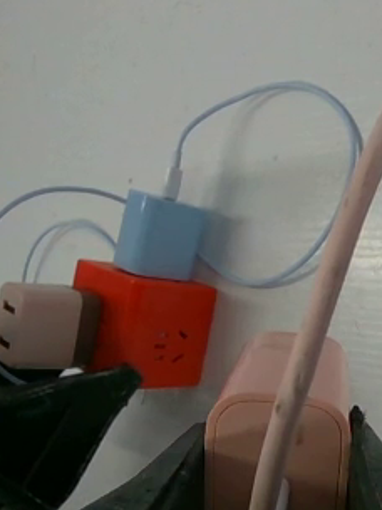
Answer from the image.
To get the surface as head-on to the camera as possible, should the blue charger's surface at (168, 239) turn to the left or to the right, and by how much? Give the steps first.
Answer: Normal (right, down, forward): [0.58, 0.19, -0.79]
Result: Turn it left by 34 degrees.
